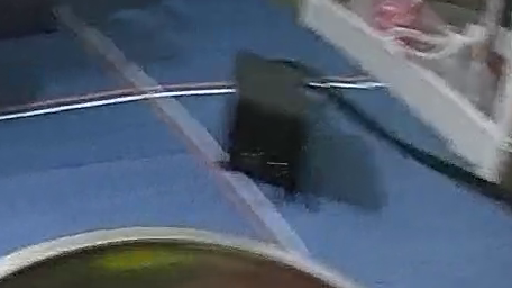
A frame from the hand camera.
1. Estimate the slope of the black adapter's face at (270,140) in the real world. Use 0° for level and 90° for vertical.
85 degrees.
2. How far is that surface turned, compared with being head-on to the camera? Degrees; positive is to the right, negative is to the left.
0
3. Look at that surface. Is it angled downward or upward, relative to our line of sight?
Down.
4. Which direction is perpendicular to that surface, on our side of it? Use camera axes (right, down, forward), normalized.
[-0.02, 0.43, -0.90]
